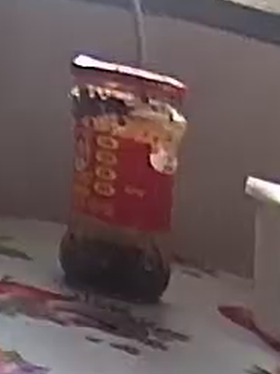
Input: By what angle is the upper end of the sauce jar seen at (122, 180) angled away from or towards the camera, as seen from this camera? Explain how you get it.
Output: Ends: upper (130, 65); lower (109, 296)
Axis, lower to upper (right, down, forward): x=0.18, y=-0.98, z=-0.11
Result: 6 degrees towards.
